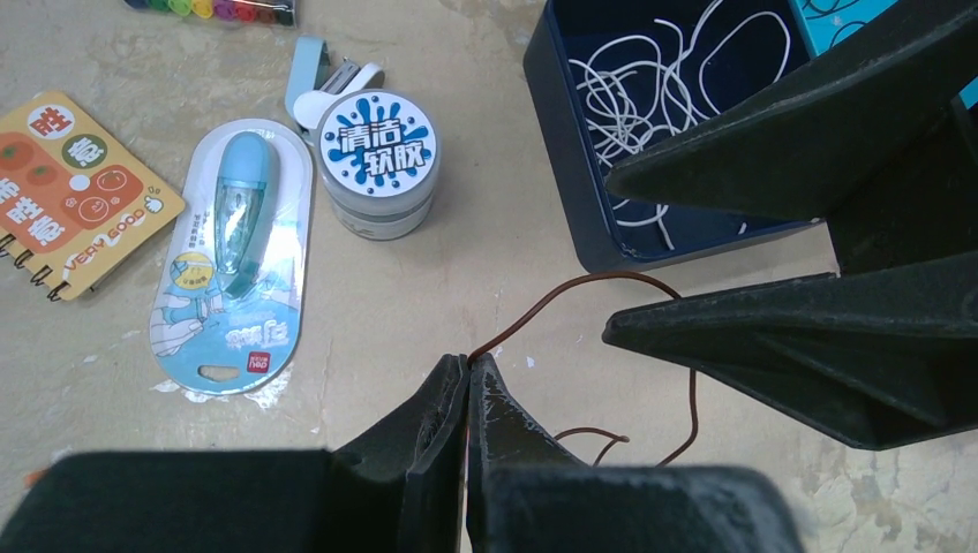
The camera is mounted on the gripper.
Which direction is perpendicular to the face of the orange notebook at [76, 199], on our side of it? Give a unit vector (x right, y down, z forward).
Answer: (0.20, -0.24, -0.95)
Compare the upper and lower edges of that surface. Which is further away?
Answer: upper
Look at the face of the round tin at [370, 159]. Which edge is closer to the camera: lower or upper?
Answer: lower
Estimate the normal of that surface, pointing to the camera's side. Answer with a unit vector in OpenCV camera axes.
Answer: (0.18, -0.19, -0.97)
